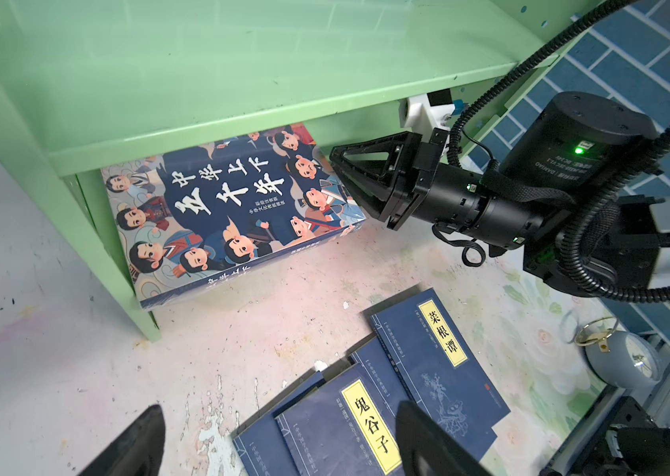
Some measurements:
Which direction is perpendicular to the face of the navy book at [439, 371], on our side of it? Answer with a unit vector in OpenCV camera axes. (0.38, -0.51, -0.78)
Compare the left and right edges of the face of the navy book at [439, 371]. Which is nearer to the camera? Left
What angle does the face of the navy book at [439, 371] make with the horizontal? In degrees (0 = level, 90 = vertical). 2°
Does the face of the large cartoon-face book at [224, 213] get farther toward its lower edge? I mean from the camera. No
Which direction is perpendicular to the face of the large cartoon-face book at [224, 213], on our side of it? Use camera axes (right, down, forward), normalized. (0.38, -0.53, -0.76)
